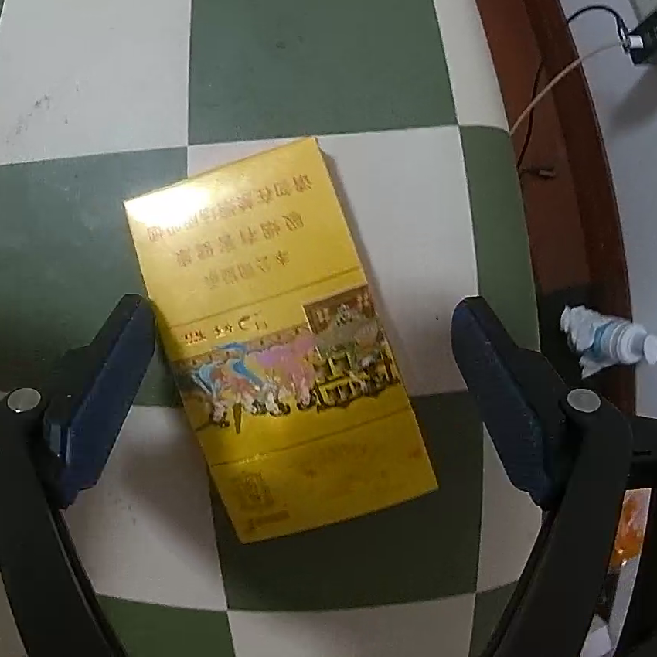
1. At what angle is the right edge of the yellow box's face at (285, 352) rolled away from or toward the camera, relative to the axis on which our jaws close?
2 deg toward.
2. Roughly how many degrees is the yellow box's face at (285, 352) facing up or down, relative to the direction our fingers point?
28 deg up.
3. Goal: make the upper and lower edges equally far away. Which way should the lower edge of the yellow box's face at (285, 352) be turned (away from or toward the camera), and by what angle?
Turn it 8 deg toward the camera.
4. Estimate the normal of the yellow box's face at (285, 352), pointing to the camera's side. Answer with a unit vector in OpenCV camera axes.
x=0.02, y=0.08, z=-1.00
